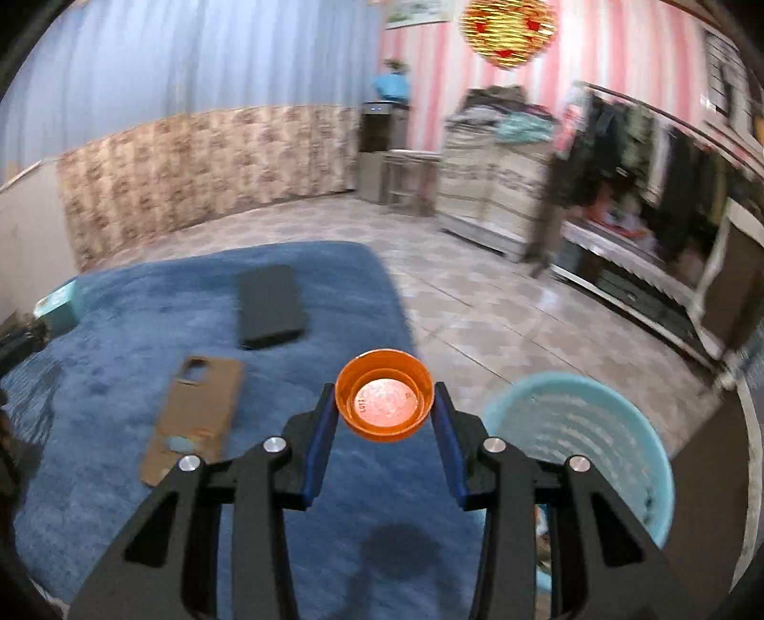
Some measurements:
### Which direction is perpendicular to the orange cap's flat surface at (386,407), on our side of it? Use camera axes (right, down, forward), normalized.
x=-0.03, y=-0.65, z=-0.76

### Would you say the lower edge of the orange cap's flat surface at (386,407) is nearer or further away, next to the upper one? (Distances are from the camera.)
nearer

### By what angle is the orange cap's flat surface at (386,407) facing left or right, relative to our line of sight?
1 degree left

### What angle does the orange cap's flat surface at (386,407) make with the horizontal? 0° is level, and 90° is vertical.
13 degrees

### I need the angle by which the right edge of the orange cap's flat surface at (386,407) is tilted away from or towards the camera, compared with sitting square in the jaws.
1 degree towards

